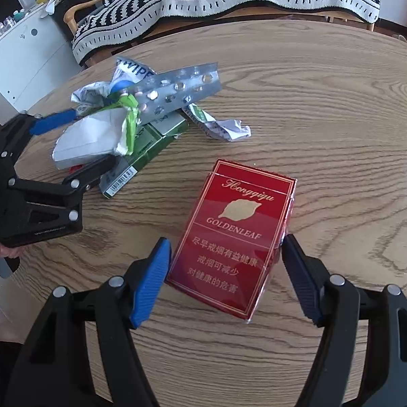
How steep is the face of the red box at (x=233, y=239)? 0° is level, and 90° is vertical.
3 deg

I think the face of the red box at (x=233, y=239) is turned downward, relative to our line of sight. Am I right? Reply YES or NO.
NO

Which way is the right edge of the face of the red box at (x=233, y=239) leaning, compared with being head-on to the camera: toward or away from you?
toward me

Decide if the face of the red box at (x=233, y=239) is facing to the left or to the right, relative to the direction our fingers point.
to the left

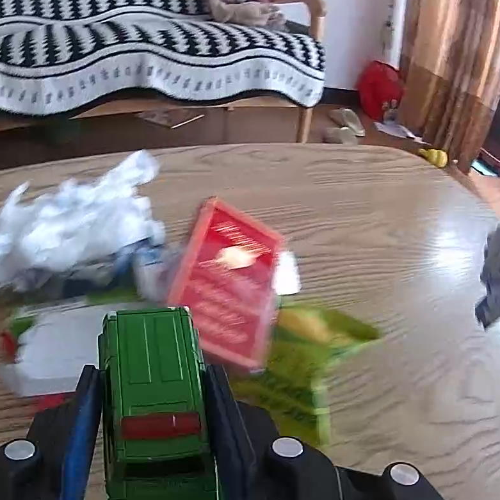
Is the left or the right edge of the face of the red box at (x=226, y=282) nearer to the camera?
the left edge

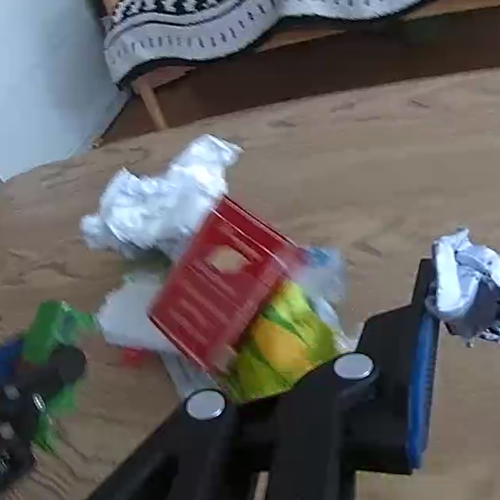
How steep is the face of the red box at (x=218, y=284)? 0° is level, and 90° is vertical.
23 deg

